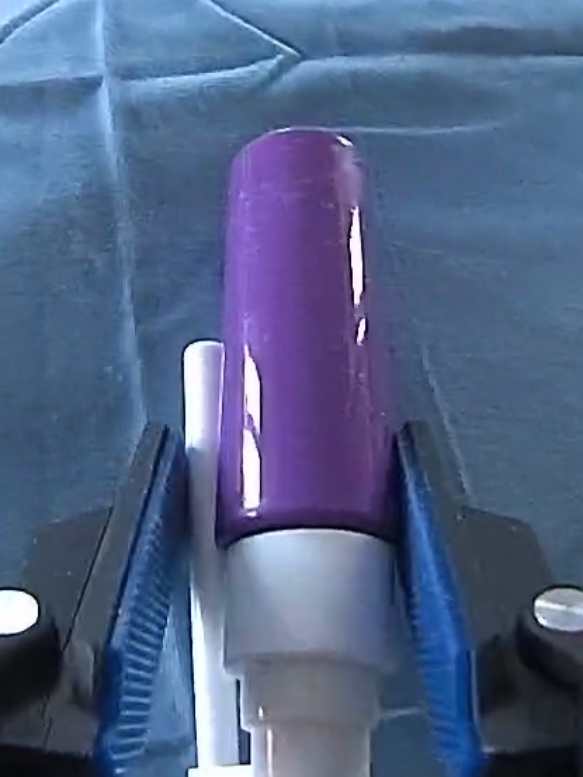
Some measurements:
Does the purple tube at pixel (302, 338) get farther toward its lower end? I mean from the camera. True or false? false
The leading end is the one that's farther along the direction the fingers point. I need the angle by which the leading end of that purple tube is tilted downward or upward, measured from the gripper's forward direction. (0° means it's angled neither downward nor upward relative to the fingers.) up by 31°
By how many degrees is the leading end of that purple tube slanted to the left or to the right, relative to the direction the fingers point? left by 2°
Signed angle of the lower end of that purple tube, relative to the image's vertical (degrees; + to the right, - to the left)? 3
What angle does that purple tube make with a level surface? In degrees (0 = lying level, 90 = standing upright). 4°
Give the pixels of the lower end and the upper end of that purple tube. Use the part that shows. (311, 546) and (292, 129)
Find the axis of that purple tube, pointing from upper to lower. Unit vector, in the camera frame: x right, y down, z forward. x=0.03, y=0.83, z=-0.55
